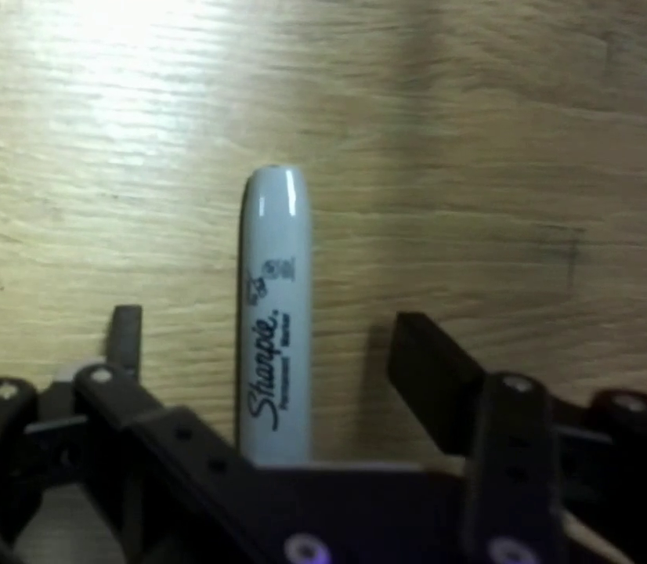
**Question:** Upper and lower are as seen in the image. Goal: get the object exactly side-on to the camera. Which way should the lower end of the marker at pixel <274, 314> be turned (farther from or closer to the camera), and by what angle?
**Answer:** turn it 3° closer to the camera

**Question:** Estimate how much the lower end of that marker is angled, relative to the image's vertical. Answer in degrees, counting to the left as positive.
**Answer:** 1

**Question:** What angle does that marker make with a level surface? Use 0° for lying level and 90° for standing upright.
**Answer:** 5°

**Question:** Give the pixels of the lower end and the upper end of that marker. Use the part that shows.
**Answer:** <273, 466> and <275, 165>

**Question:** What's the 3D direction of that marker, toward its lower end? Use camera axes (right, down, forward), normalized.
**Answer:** x=-0.01, y=1.00, z=0.00

